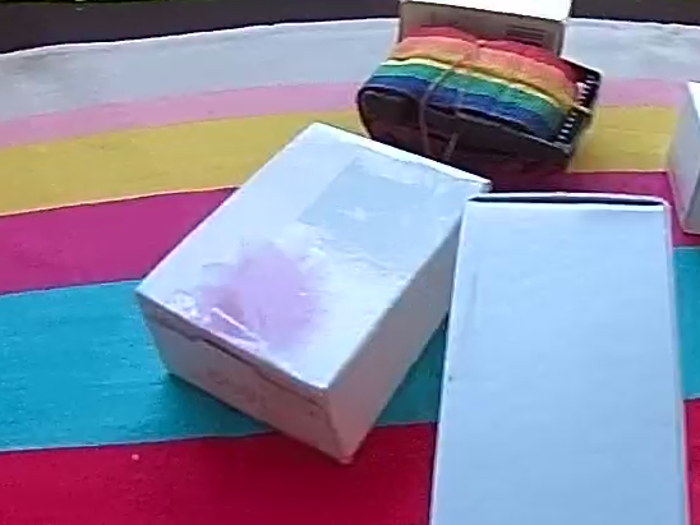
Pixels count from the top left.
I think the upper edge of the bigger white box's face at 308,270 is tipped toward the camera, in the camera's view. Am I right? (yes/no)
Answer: no
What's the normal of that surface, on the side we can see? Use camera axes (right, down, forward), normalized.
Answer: (-0.06, -0.69, -0.72)
